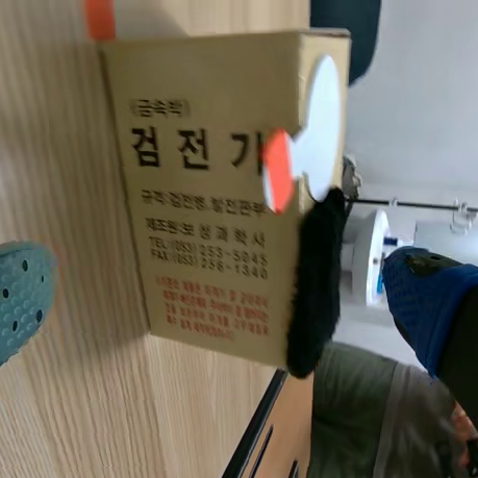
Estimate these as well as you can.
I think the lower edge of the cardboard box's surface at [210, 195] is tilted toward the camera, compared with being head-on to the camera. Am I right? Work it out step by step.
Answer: Normal (right, down, forward): x=-0.43, y=0.38, z=-0.82
Result: No.
